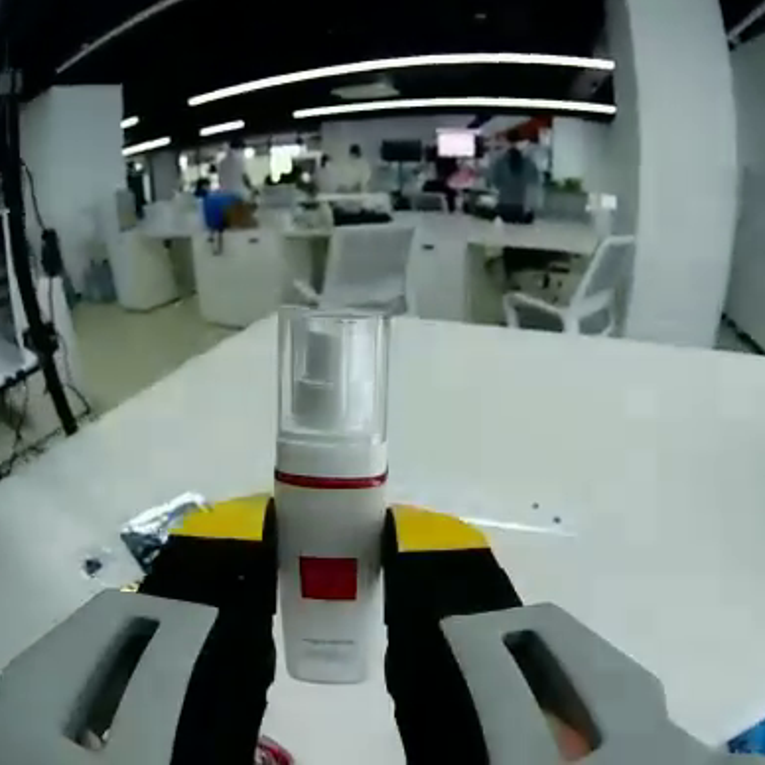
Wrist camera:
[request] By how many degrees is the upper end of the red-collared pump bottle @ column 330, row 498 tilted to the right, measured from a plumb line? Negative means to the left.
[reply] 6
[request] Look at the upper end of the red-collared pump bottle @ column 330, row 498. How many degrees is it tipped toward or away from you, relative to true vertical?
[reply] 19 deg away from me
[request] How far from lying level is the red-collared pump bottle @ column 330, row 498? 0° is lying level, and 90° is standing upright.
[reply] 70 deg
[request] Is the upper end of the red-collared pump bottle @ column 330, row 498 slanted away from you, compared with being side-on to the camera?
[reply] Nope
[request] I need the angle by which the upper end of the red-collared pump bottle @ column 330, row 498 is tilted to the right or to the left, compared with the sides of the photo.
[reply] 1 deg to the right
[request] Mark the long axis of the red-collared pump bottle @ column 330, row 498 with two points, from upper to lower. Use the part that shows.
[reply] column 335, row 309 and column 326, row 682
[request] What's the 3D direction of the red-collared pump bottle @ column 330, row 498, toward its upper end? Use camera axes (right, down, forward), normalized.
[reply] (0.03, -0.99, -0.17)
